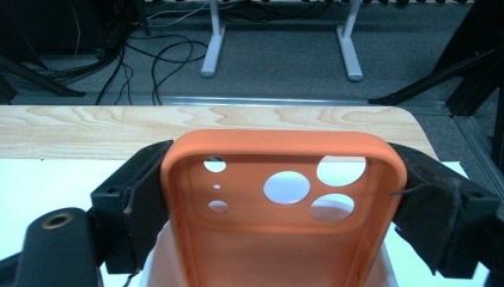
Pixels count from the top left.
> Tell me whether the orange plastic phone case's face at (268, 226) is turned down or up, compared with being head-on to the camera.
Down.
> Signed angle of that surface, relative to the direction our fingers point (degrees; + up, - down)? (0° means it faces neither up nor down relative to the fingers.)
-8
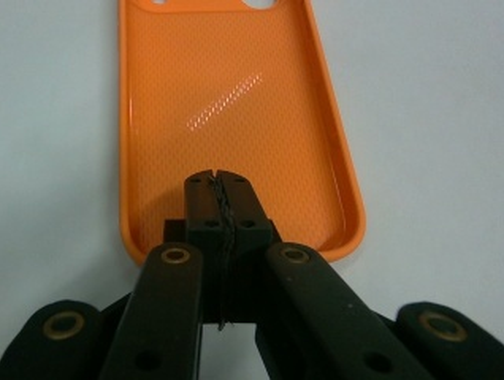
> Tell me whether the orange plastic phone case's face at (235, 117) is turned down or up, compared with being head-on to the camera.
Up.
